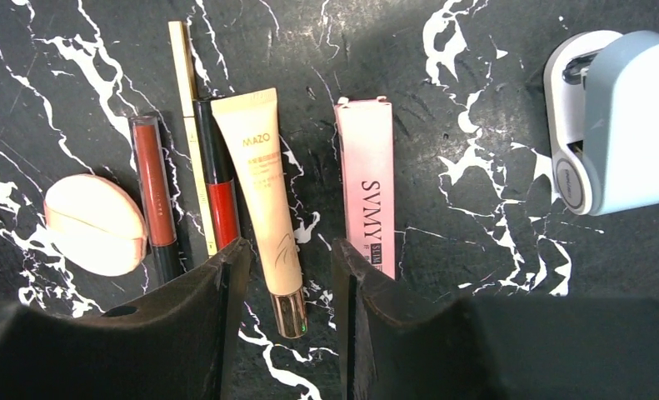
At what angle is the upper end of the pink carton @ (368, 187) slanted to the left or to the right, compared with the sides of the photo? To the left by 4 degrees
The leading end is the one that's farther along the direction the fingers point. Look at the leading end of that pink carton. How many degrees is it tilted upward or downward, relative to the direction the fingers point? Upward by 62 degrees
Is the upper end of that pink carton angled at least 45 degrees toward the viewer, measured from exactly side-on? Nope
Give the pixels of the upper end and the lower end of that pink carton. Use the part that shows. (362, 95) and (374, 278)
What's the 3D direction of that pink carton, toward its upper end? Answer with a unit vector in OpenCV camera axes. x=-0.10, y=-0.92, z=-0.37
